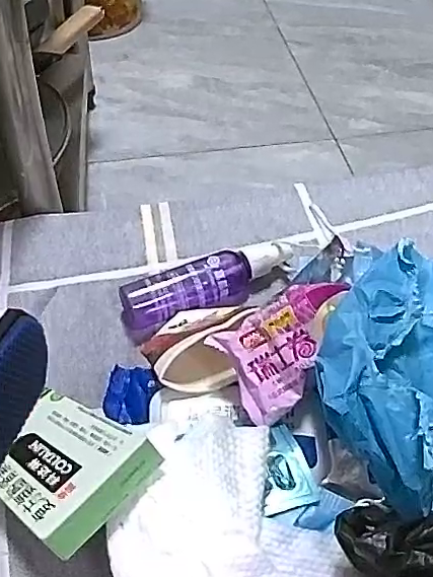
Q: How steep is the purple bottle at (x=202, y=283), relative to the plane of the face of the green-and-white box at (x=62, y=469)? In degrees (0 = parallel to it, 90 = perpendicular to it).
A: 12°
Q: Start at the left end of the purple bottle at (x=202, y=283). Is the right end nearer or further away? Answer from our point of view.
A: further away
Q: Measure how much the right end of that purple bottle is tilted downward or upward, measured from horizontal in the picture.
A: 20° upward
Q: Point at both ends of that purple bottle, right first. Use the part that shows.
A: (x=286, y=251) and (x=119, y=313)
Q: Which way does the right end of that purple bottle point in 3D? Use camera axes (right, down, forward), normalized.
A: x=0.88, y=-0.34, z=0.33
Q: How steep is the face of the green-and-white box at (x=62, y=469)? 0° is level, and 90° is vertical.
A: 16°
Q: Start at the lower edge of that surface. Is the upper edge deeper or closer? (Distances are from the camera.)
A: deeper
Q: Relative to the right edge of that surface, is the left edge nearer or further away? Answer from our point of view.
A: further away
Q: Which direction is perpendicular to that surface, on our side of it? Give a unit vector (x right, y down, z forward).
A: x=-0.29, y=-0.74, z=-0.61
